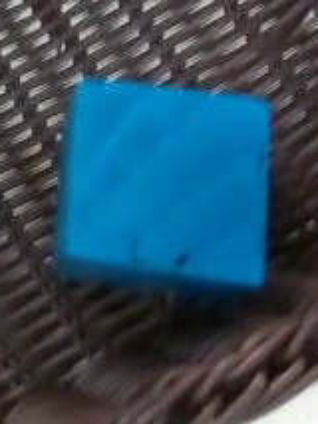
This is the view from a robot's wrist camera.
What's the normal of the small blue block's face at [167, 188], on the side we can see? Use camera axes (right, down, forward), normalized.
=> [0.18, -0.30, -0.94]
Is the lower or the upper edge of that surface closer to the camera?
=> lower
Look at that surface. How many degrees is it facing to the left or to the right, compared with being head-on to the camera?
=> 12 deg right
